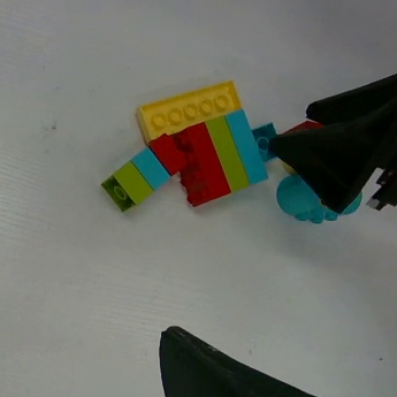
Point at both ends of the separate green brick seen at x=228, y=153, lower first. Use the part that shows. x=241, y=189 and x=214, y=118
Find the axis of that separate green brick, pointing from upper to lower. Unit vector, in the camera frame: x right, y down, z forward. (0.36, 0.93, -0.03)
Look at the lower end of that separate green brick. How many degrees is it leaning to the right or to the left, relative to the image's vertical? 21 degrees right
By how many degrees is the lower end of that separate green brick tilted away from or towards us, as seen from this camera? 5 degrees towards
